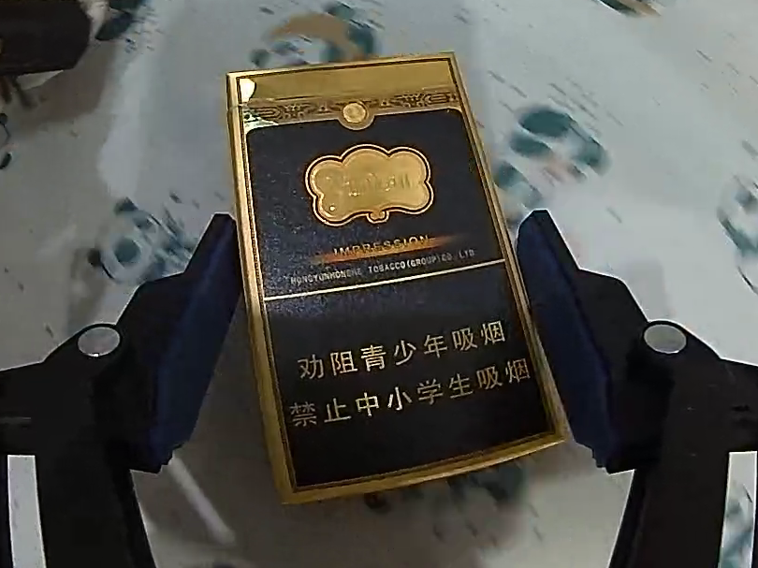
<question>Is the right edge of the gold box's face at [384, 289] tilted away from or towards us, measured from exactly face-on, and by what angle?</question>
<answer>away by 5°</answer>
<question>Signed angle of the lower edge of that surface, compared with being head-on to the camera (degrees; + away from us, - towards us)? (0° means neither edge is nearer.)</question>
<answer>-12</answer>
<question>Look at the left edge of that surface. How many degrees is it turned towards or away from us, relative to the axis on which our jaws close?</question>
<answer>towards by 5°</answer>
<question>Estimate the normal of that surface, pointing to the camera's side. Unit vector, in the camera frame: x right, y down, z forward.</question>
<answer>(0.08, -0.21, -0.97)</answer>
